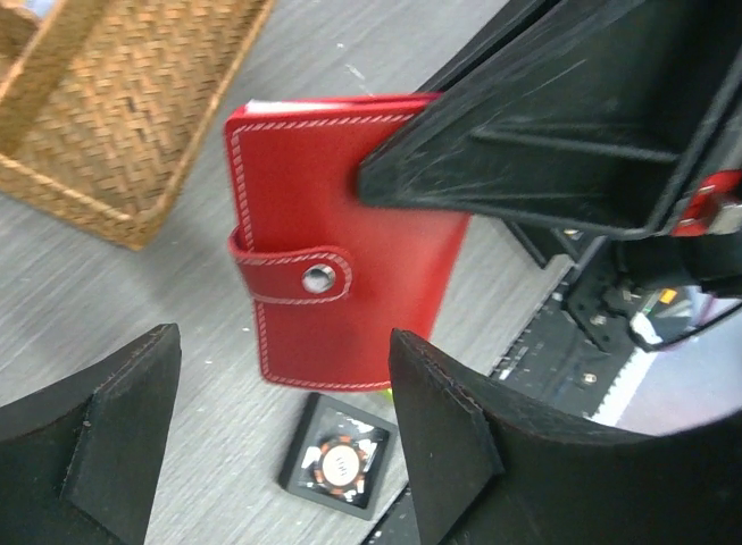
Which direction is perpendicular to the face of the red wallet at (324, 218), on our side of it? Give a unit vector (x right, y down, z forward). (0.06, 0.57, -0.82)
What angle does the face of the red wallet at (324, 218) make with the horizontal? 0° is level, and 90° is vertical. 49°
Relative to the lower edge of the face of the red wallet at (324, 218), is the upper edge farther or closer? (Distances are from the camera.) Closer
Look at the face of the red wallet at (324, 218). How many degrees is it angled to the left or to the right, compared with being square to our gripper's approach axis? 5° to the left
